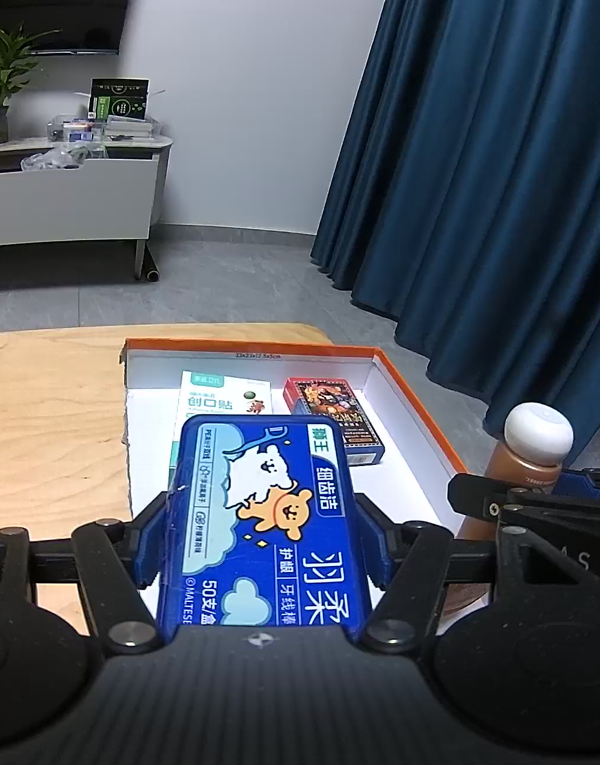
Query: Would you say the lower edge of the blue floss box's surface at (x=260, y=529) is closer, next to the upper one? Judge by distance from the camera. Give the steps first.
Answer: Normal (right, down, forward): (0.07, -0.75, -0.66)
Result: yes
